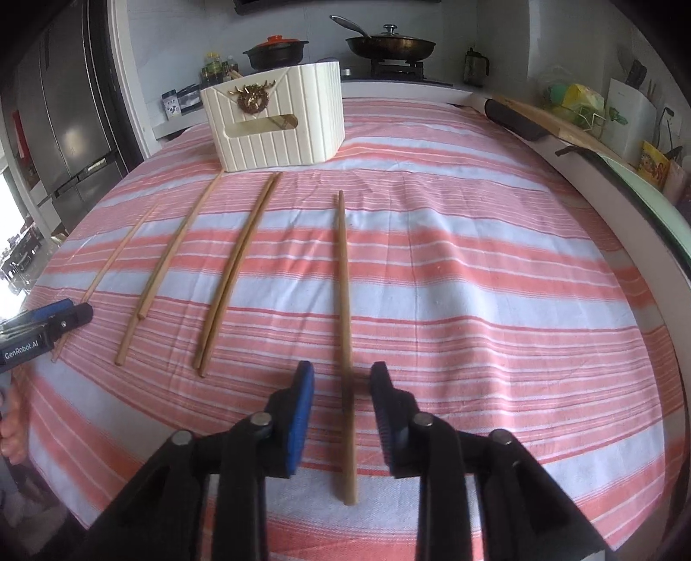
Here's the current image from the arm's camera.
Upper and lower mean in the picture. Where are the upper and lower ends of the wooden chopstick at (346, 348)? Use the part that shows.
(341, 190) and (350, 505)
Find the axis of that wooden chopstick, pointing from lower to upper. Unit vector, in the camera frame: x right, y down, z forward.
[-0.03, -0.74, 0.67]
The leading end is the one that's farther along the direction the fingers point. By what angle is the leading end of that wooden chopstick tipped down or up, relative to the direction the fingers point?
up by 37°
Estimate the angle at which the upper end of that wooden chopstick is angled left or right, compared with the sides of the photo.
left by 2°
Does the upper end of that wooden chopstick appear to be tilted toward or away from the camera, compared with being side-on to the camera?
away
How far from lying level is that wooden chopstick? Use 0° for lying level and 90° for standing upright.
0°
